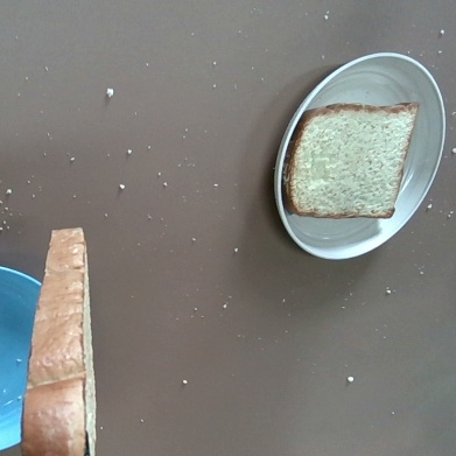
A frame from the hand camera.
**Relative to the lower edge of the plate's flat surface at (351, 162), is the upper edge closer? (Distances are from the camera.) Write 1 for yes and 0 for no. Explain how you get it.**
Normal (right, down, forward): (0.54, 0.22, -0.81)
Result: 1

